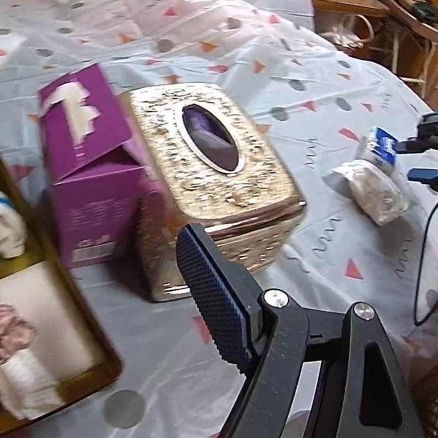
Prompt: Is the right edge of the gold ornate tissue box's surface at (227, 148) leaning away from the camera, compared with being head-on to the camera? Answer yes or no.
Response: yes

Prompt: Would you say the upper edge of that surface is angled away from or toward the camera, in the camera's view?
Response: away

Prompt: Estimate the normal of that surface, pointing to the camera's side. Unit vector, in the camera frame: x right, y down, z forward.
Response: x=0.27, y=-0.57, z=-0.78

